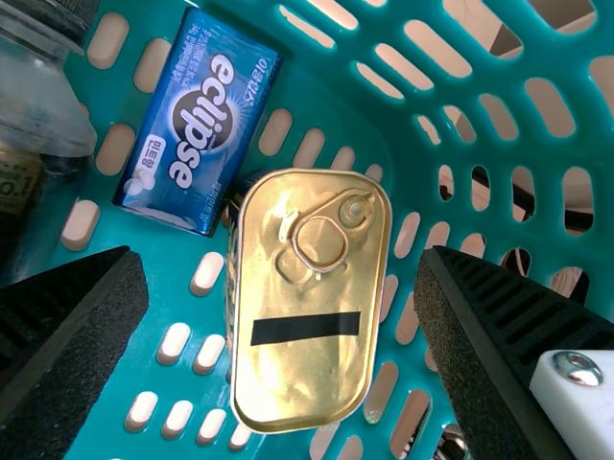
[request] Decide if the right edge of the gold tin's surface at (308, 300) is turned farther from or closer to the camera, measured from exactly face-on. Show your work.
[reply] Normal (right, down, forward): [0.30, 0.21, -0.93]
Result: farther
